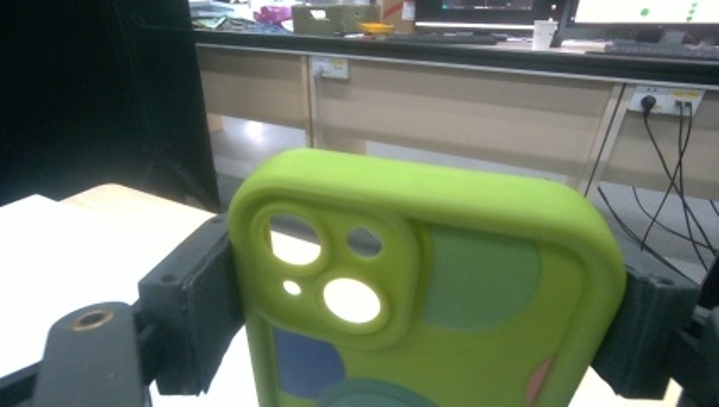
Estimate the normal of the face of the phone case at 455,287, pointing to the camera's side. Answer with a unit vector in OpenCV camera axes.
x=-0.22, y=0.38, z=-0.90

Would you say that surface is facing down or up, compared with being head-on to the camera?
down

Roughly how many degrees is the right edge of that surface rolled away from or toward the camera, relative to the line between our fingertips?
toward the camera by 13°

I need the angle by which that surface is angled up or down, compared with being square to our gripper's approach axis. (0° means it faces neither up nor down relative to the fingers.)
down by 5°

